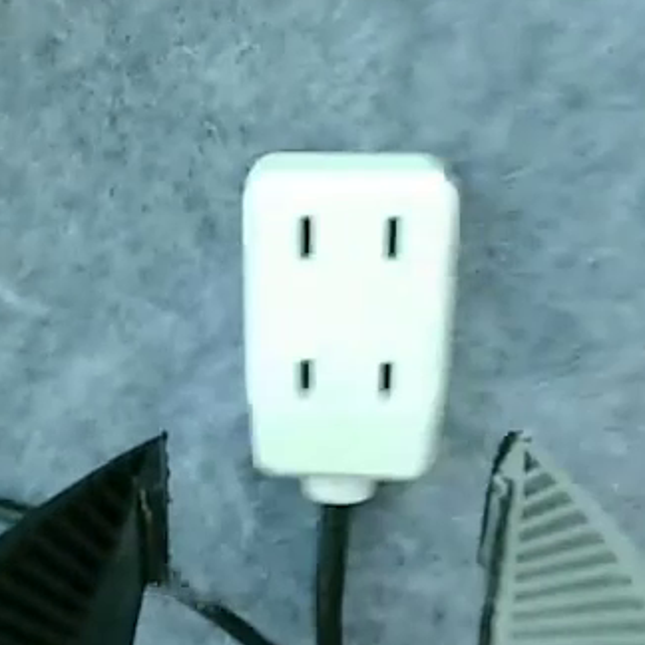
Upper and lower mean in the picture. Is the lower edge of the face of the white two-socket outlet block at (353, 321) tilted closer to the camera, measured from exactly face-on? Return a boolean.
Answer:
false
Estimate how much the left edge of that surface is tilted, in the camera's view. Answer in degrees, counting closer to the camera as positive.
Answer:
5
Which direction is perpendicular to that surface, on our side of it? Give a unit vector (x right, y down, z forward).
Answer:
x=0.05, y=0.33, z=-0.94
